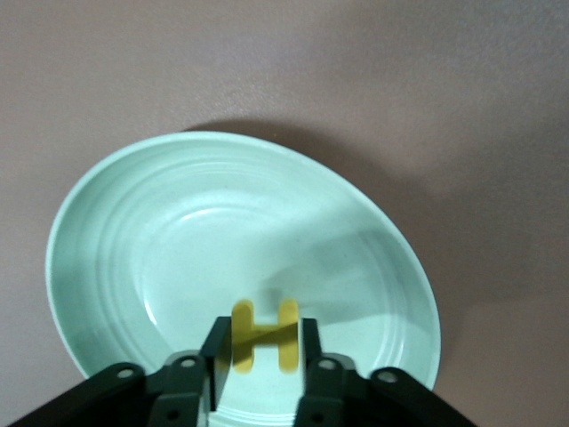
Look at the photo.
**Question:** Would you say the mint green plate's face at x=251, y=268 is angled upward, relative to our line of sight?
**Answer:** No.

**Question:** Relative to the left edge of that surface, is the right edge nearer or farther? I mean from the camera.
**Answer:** Nearer.

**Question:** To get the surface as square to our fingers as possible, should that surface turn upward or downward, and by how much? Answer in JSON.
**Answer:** {"turn": "up", "degrees": 17}

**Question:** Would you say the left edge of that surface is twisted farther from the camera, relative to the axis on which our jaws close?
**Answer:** Yes.

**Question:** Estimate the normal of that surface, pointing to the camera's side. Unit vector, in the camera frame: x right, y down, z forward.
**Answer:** [-0.21, 0.35, -0.91]

